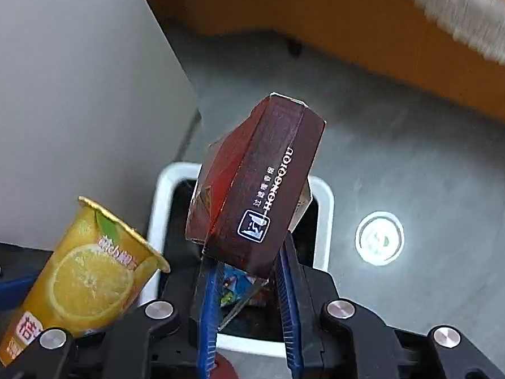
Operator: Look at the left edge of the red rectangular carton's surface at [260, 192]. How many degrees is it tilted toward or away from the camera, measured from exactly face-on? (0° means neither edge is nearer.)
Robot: 6 deg toward
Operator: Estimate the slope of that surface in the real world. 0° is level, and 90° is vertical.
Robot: 14 deg
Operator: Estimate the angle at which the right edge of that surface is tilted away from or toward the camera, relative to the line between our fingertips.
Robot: 4 deg away
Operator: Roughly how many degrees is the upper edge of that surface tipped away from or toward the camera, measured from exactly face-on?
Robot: 3 deg away
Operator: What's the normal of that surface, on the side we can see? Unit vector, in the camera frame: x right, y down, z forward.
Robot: (0.08, -0.06, -1.00)
